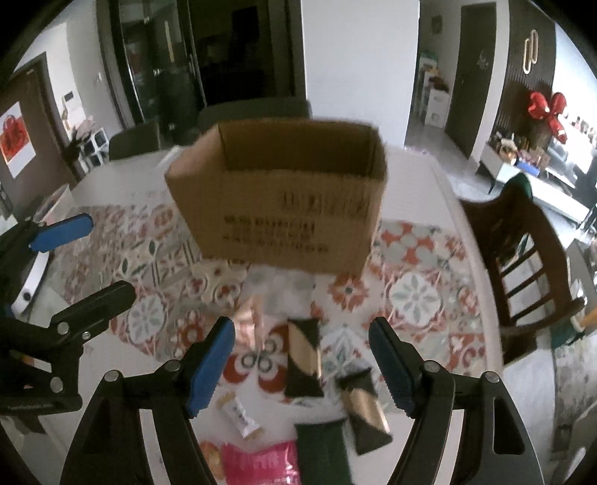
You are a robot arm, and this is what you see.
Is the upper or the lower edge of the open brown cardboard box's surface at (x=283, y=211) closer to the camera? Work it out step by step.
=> Normal (right, down, forward): x=-0.20, y=0.76, z=-0.61
Result: Upper
